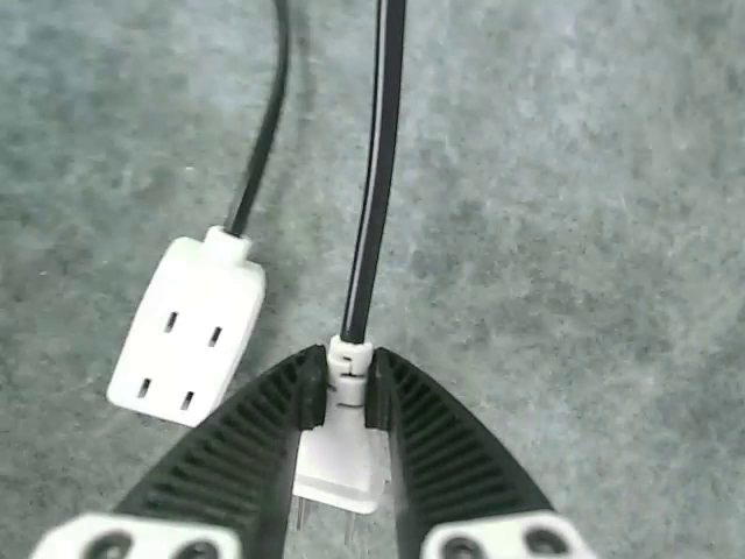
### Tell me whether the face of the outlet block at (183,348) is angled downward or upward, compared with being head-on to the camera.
down

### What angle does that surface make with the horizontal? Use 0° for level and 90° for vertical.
2 deg

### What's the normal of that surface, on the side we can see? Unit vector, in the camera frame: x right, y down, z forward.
[0.03, 0.11, -0.99]

